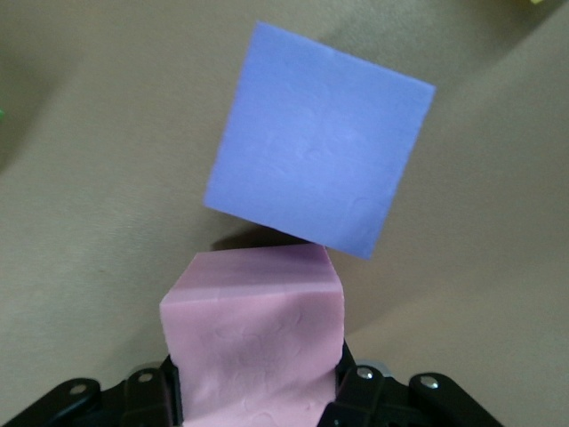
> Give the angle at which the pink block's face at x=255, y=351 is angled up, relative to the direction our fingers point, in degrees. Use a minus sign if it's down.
-6
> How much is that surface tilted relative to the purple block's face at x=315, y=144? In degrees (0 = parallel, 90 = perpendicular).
5 degrees
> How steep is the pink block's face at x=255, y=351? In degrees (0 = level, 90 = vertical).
5 degrees
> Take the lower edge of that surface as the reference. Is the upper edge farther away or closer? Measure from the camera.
Closer
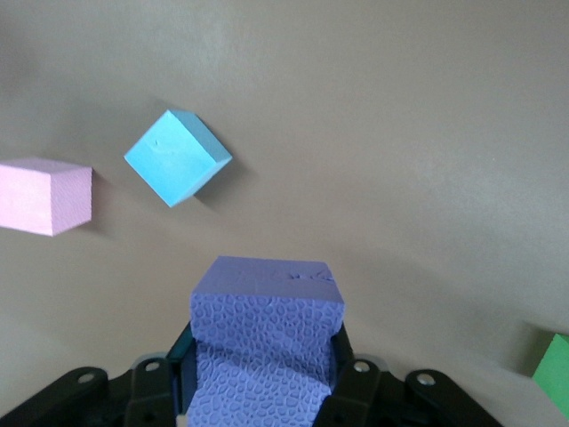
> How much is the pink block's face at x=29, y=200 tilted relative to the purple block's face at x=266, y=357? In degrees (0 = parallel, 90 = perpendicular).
8 degrees
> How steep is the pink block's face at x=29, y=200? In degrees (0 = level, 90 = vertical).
2 degrees
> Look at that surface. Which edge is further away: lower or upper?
Lower
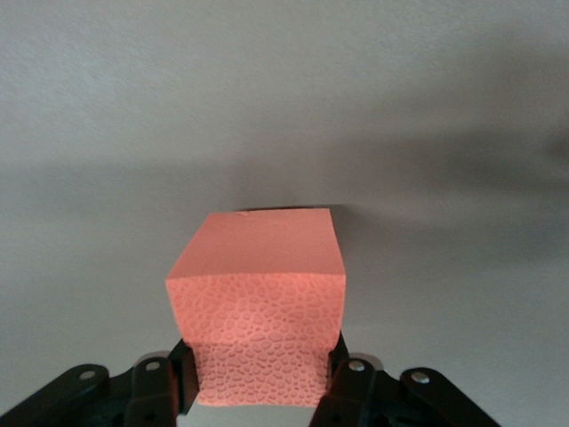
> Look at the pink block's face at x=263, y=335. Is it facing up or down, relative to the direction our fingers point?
Down
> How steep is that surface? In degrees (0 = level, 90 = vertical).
3 degrees
